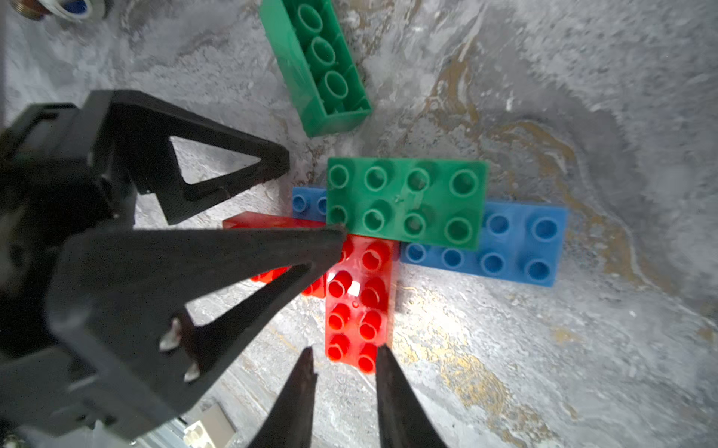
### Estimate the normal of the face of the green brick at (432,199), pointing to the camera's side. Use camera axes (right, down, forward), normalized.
x=-0.38, y=0.12, z=-0.92

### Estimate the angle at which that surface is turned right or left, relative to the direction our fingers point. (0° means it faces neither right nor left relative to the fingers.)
left by 26°

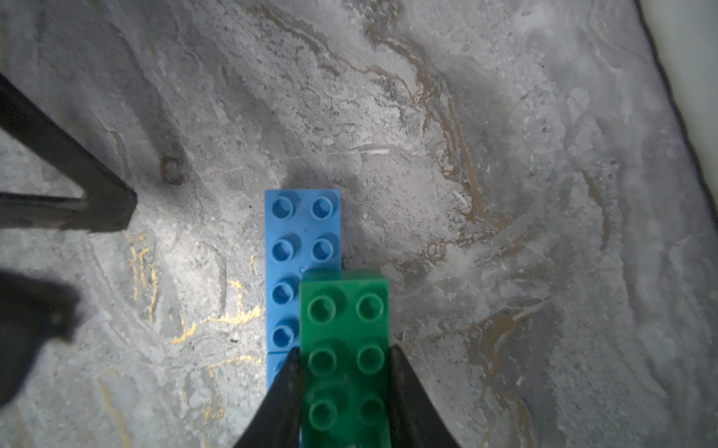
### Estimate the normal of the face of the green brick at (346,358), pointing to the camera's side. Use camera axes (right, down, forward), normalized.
x=0.15, y=0.00, z=-0.99

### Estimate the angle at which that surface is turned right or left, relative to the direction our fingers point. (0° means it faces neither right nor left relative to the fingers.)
right by 8°

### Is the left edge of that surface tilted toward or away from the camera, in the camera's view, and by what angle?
toward by 7°

